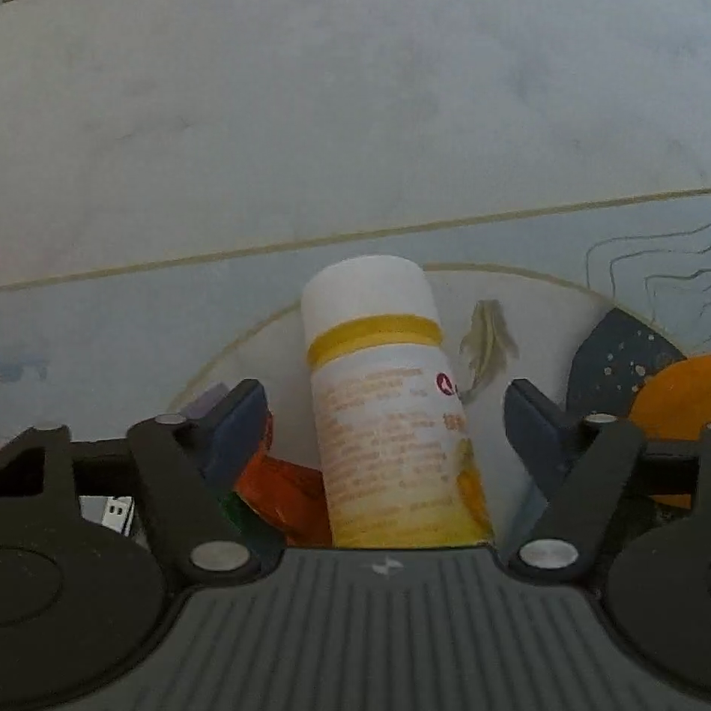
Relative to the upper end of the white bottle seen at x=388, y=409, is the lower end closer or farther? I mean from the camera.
closer
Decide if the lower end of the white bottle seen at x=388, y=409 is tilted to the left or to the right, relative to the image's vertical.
to the right
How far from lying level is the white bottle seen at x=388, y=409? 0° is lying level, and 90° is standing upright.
1 degree
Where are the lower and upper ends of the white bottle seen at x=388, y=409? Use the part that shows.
x=417, y=559 and x=360, y=256
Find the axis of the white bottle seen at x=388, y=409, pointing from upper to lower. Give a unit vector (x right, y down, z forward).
[0.15, 0.90, -0.41]
